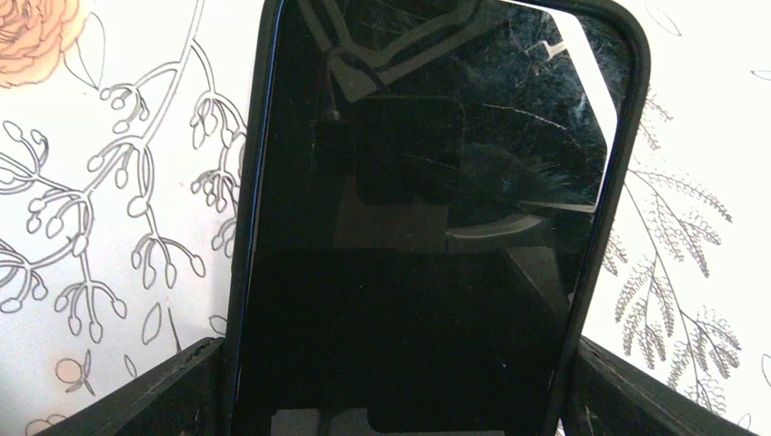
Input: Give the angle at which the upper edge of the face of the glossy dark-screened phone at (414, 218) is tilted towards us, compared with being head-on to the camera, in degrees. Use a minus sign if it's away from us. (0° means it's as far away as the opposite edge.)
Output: 8
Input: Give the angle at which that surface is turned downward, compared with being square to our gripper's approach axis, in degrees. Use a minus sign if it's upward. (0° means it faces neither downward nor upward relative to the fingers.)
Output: -18
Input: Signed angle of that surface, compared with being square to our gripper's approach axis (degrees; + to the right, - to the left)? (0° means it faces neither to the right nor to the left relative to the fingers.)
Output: 1
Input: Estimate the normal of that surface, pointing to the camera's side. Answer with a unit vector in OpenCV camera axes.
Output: (0.00, 0.13, -0.99)
